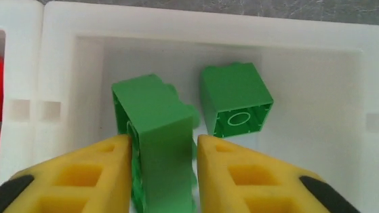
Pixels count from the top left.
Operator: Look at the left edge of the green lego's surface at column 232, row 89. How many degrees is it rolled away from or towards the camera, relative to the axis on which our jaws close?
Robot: away from the camera by 6 deg
